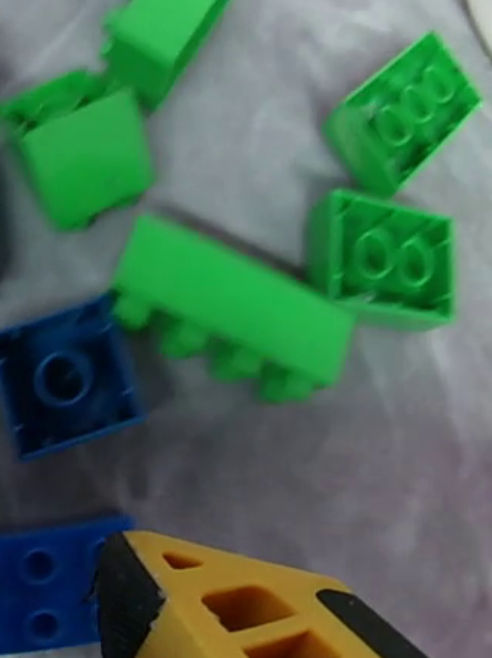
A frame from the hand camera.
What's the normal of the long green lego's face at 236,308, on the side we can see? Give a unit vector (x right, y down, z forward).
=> [0.34, -0.11, -0.93]
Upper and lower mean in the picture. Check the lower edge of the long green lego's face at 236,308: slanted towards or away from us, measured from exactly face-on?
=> towards us
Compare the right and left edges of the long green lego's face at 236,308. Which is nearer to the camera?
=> the left edge
